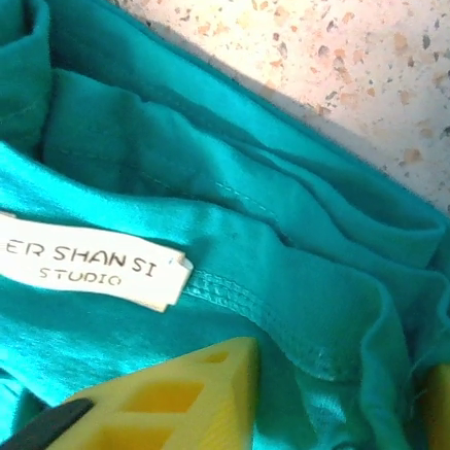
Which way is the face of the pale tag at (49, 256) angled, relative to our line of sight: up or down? down
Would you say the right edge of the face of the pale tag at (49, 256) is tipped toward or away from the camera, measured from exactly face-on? toward the camera
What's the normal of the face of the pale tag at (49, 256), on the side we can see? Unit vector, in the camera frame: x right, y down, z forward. (-0.14, 0.22, -0.97)
